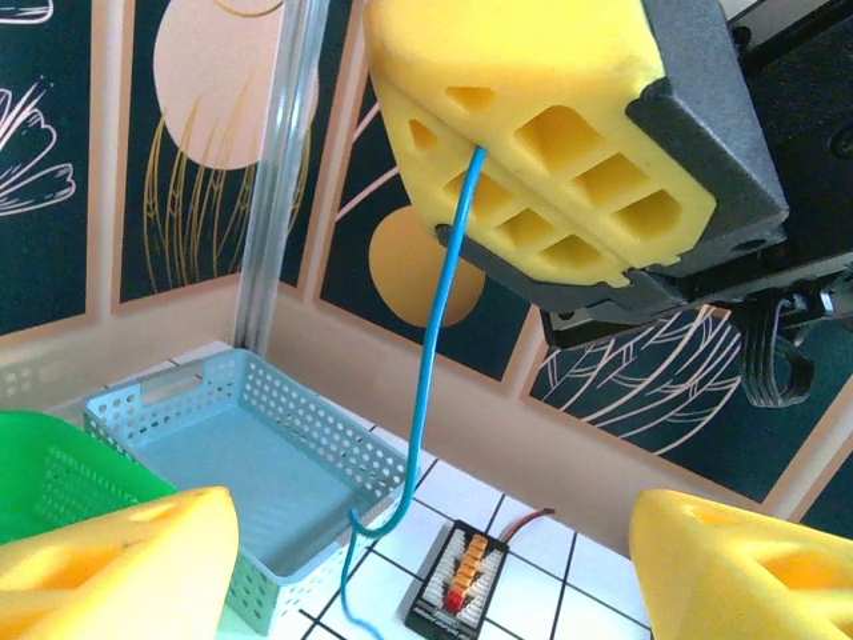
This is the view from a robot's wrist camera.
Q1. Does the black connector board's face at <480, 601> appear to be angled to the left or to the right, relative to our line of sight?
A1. To the right

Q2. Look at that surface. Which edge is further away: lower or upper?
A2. The upper edge

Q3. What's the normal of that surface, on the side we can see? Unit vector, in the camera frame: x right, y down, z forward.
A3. [0.28, -0.88, -0.37]

